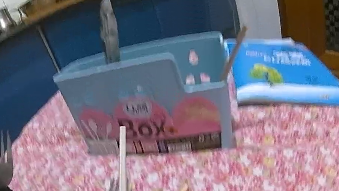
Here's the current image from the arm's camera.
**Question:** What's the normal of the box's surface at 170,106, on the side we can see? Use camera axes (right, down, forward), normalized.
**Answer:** x=-0.04, y=0.44, z=-0.90

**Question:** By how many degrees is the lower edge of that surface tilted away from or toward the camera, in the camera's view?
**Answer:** 29 deg away

